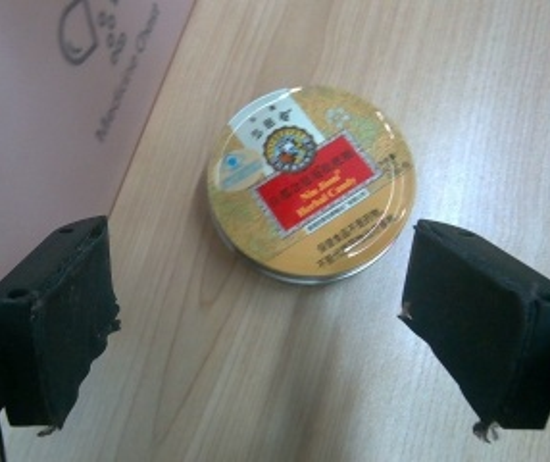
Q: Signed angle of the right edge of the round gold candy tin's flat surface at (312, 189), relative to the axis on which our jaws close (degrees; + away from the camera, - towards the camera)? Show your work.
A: Normal (right, down, forward): [0.01, -0.28, -0.96]
Line between the fingertips: [0.99, 0.00, 0.13]
Result: -6
